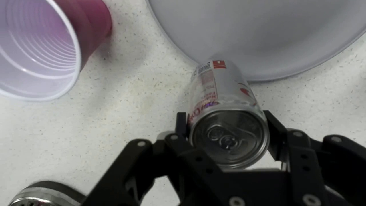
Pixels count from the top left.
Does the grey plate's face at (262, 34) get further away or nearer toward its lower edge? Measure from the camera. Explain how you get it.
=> Normal (right, down, forward): [-0.05, 0.52, -0.86]
Result: Further away.
